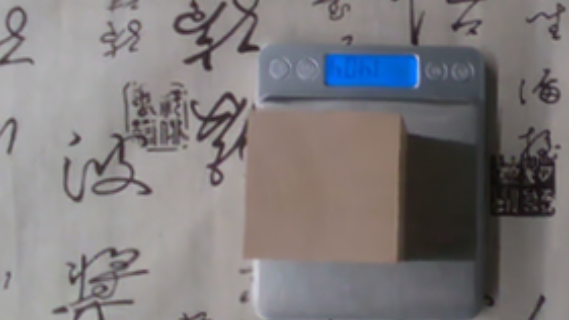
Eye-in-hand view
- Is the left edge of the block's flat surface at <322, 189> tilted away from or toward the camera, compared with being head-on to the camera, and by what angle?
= away by 7°
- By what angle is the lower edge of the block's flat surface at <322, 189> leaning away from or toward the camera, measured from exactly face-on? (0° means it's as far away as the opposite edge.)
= toward by 6°
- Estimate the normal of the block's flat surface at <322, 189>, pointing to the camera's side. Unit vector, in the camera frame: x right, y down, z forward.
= x=-0.16, y=-0.13, z=-0.98
